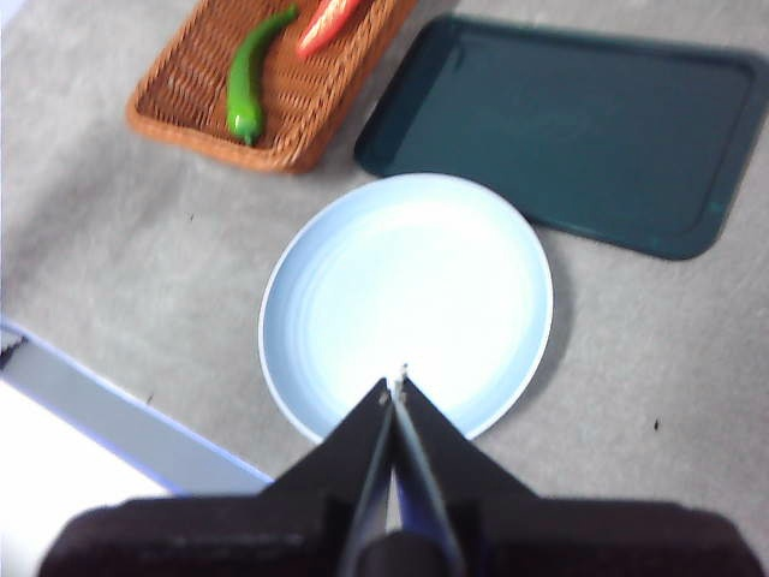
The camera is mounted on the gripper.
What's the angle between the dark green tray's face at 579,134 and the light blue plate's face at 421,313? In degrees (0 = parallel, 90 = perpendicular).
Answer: 1 deg
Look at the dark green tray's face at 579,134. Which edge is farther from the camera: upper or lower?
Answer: the upper edge
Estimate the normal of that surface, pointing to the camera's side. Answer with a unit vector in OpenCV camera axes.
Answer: (-0.33, -0.39, -0.86)
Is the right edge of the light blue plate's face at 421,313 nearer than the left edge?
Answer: yes
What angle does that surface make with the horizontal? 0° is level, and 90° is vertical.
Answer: 1 deg
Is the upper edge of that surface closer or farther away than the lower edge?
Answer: farther away
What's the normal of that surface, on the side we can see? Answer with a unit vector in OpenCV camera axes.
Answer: (-0.34, -0.38, -0.86)
